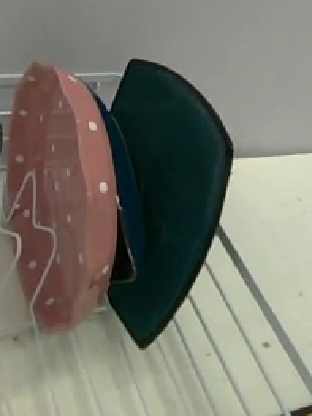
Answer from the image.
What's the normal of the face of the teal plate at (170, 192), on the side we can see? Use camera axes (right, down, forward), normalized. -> x=-0.85, y=-0.07, z=-0.53
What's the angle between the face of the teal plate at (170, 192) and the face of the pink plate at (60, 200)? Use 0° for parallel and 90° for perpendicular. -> 11°
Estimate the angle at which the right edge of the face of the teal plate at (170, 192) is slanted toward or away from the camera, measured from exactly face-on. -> 57° toward the camera
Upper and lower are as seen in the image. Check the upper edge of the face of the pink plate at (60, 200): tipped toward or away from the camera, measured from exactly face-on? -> toward the camera
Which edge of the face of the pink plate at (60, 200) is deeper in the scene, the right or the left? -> the left edge
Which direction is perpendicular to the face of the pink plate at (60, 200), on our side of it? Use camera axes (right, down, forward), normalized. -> x=-0.89, y=0.11, z=-0.45
